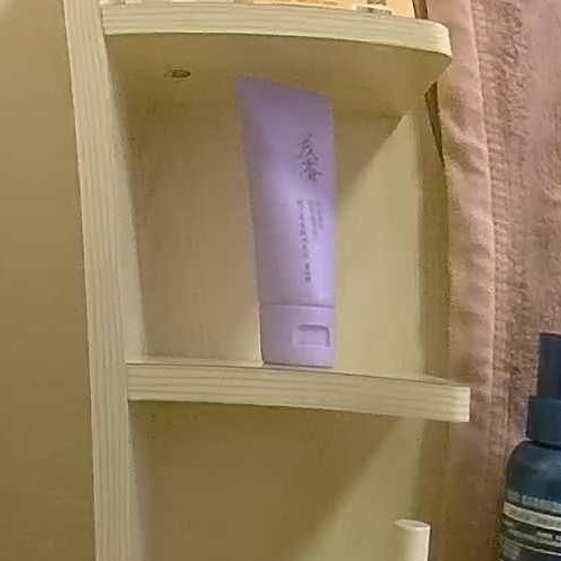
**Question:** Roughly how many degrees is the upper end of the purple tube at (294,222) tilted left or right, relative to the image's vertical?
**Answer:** Left by 2 degrees.

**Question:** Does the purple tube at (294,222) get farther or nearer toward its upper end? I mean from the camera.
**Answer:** Farther.

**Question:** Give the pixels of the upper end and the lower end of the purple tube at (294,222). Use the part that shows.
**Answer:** (286,79) and (295,366)

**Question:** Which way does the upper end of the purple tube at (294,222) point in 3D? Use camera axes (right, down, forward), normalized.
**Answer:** [0.03, -0.99, 0.17]

